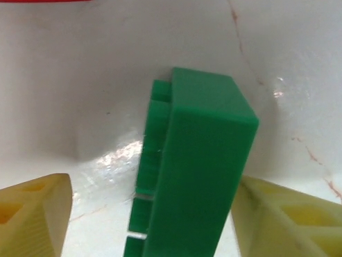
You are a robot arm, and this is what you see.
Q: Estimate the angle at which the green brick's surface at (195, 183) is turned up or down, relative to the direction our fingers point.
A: 5° up.
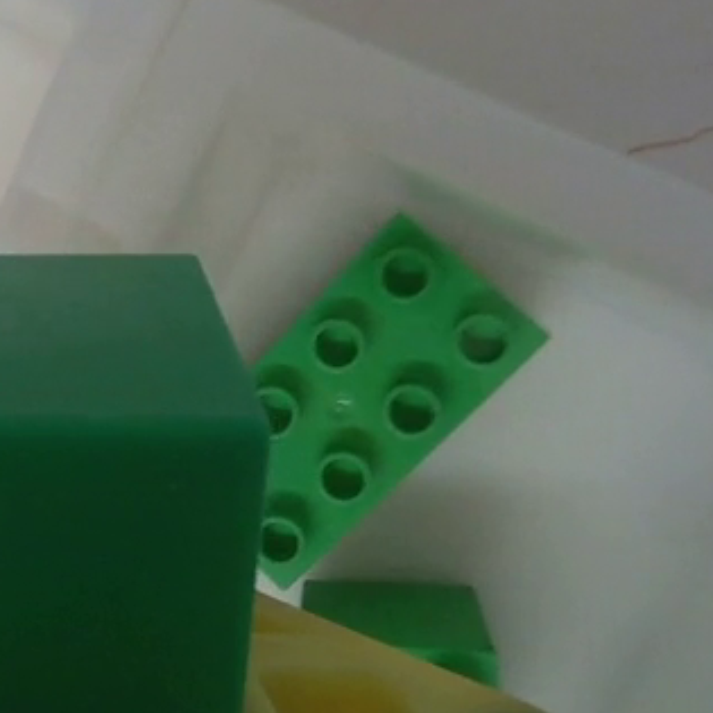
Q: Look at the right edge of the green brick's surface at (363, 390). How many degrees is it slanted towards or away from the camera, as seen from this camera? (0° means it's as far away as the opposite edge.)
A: 0°.
